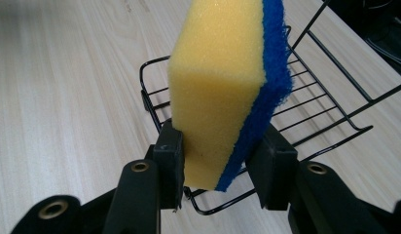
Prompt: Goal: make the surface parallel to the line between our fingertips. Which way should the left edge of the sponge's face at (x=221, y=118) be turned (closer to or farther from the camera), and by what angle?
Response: Turn it closer to the camera by 12 degrees.

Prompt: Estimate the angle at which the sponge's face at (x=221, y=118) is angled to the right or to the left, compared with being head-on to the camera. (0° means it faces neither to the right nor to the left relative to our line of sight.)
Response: Left by 10 degrees.

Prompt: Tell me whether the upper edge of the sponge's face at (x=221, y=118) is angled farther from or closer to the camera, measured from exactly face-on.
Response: Closer.

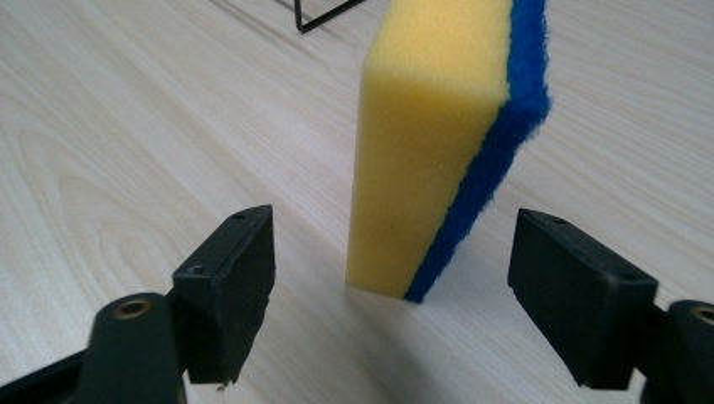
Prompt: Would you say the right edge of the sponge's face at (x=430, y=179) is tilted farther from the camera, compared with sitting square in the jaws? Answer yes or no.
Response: No.

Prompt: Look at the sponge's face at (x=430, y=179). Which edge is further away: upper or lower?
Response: Lower.

